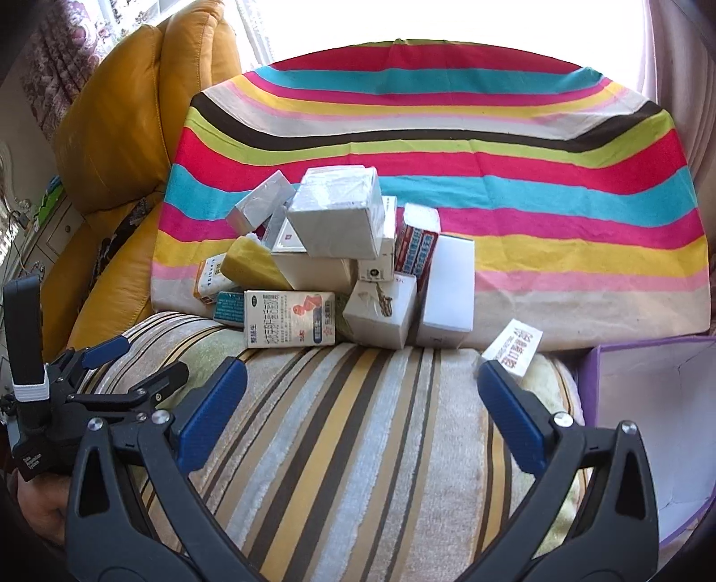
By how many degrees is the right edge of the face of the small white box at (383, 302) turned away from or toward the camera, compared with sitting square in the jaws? Toward the camera by 10°.
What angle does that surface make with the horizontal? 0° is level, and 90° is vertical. 0°.
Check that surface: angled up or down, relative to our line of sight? Up.
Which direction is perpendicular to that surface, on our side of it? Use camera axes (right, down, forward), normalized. (-0.18, -0.53, -0.83)
